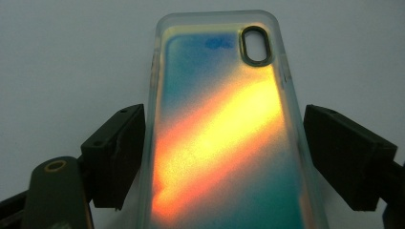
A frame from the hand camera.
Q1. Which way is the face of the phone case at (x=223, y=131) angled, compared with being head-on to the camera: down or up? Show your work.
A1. Normal (right, down, forward): [-0.01, -0.44, -0.90]
Result: up

